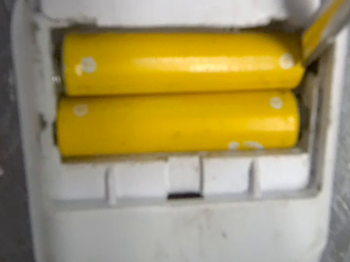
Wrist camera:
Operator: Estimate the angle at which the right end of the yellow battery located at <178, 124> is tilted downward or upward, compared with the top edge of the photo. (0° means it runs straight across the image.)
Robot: up by 2°
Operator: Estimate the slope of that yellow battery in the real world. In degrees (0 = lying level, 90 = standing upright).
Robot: 5°
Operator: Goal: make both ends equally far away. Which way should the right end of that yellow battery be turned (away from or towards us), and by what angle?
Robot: turn it towards us by 2°
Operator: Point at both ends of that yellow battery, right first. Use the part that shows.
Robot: <298, 120> and <56, 127>
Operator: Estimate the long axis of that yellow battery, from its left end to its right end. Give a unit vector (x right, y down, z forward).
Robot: [1.00, -0.03, 0.03]
